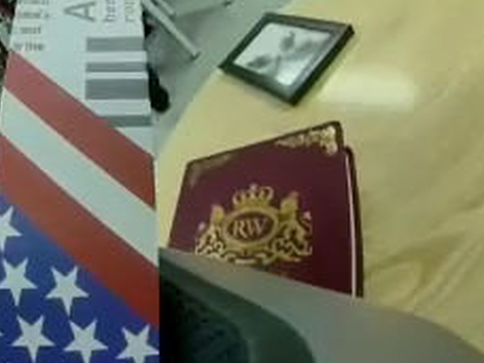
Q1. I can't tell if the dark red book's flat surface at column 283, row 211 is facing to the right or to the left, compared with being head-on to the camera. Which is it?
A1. left

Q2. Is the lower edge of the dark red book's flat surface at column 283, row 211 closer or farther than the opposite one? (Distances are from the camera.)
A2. closer

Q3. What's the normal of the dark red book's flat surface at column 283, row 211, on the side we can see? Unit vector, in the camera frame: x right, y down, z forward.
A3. [-0.47, -0.44, -0.76]

